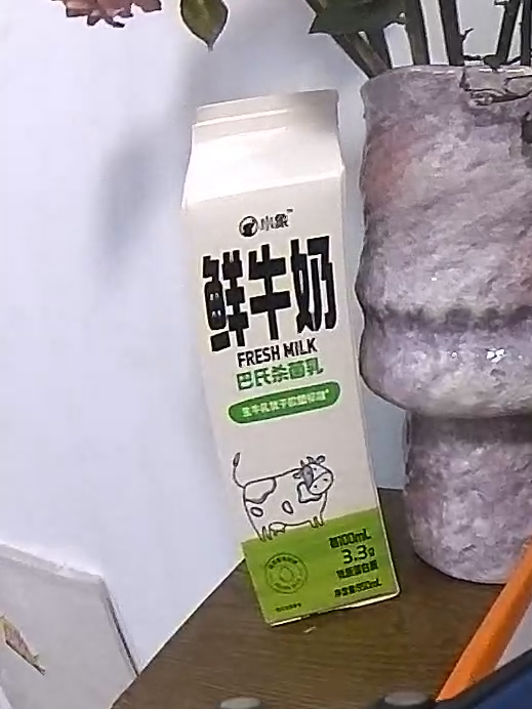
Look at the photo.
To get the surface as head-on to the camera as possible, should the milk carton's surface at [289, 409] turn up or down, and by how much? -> turn it 18 deg up
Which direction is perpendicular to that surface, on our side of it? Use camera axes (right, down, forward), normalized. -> [-0.03, 0.25, -0.97]
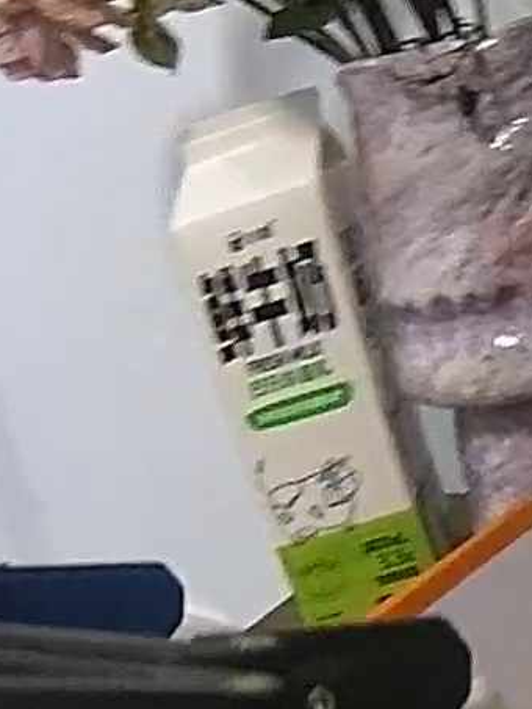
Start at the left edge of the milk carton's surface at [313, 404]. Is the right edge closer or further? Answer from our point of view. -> closer
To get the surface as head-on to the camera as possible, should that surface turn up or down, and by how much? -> turn it 18 deg up
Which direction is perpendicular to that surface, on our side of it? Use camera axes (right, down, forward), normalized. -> [-0.26, 0.26, -0.93]
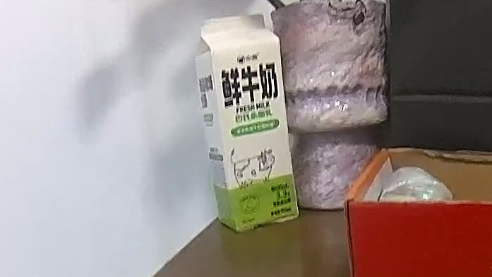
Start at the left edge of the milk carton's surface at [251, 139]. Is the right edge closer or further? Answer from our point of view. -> further
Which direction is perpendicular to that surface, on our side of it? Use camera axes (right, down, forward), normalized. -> [0.30, 0.04, -0.95]
